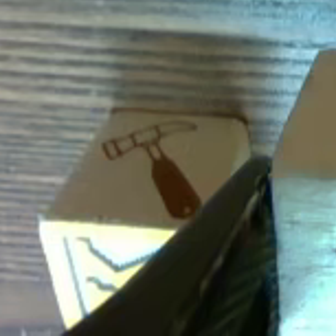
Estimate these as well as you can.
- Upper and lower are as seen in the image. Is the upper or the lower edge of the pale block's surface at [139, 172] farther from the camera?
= The upper edge.
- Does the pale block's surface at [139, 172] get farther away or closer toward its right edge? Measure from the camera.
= Closer.
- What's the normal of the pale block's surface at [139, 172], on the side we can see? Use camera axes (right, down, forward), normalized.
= (-0.15, -0.73, -0.67)
